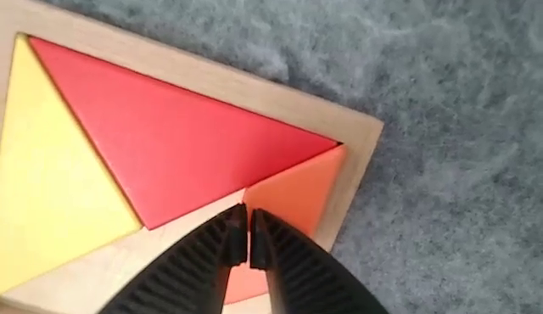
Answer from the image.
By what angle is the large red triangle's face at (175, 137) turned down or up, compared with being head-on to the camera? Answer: 13° down.
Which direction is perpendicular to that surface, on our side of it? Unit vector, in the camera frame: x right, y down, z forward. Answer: x=-0.02, y=0.26, z=-0.97
